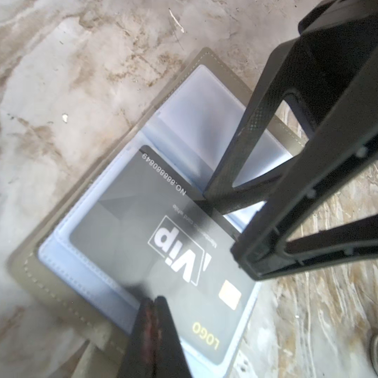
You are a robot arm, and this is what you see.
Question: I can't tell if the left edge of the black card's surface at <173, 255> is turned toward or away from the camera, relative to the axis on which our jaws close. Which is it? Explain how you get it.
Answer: Normal (right, down, forward): [0.47, -0.24, -0.85]
Line between the fingertips: [0.99, -0.01, 0.15]
Result: toward

